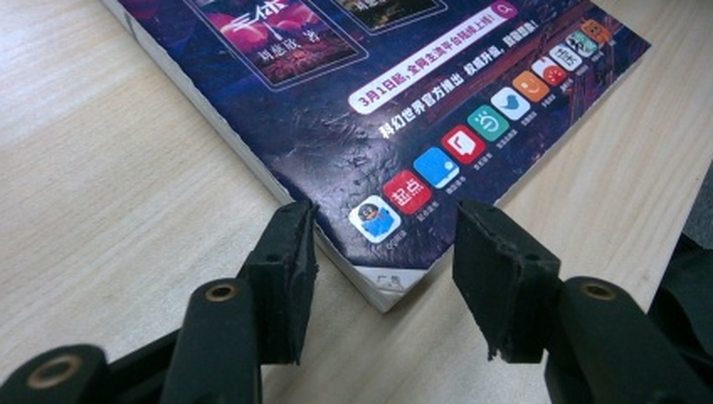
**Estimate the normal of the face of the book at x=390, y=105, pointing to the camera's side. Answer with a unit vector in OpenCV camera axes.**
x=0.14, y=-0.41, z=-0.90

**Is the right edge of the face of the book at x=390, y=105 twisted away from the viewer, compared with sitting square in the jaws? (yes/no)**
Yes

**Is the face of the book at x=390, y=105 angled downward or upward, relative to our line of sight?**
Up

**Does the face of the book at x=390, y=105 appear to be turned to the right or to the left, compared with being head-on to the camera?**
Right

